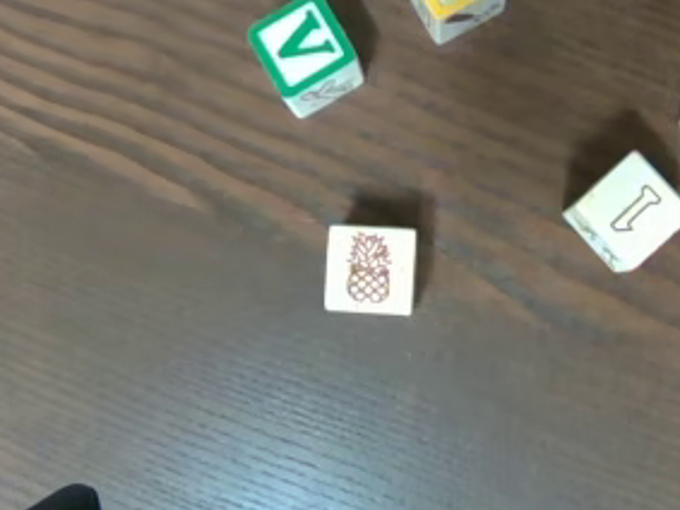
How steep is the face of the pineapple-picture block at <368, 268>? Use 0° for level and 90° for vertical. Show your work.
Normal (right, down, forward): x=-0.13, y=-0.02, z=-0.99
Up: x=-0.13, y=-0.05, z=-0.99
Result: 2°
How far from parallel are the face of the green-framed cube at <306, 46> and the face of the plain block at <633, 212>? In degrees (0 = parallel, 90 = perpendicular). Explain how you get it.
Normal (right, down, forward): x=-0.12, y=-0.04, z=-0.99
Other normal: x=-0.16, y=-0.03, z=-0.99
Result: 2°
